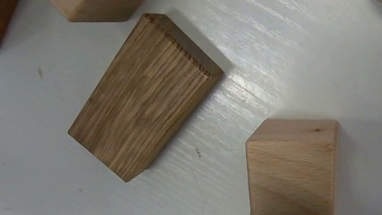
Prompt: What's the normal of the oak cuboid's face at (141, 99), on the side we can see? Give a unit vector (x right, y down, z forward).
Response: [-0.39, 0.21, -0.90]

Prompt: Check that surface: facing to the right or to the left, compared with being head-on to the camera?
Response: left

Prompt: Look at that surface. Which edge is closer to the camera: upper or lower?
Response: upper

